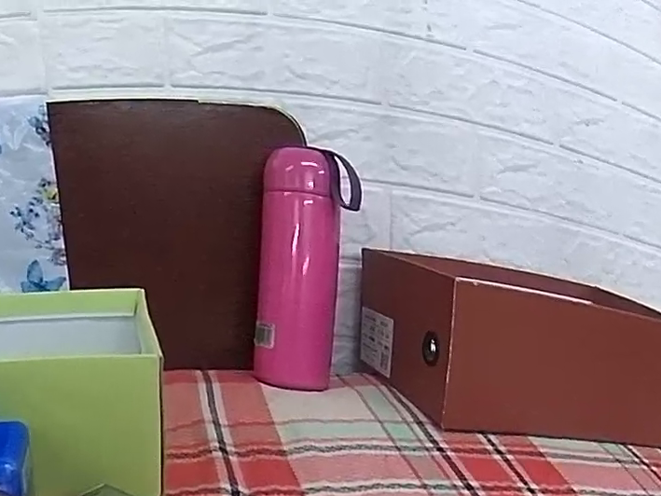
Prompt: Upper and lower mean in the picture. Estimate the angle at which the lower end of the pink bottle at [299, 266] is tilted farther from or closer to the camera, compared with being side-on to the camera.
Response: 5° closer.

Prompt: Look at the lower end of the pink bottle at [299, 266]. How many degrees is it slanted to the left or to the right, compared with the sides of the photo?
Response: 6° left.

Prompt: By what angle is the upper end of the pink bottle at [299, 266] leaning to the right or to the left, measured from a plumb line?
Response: 5° right.

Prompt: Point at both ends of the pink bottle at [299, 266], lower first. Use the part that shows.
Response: [284, 387] and [308, 147]

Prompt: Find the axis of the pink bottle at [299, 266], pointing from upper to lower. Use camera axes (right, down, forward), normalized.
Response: (-0.14, 0.98, -0.12)

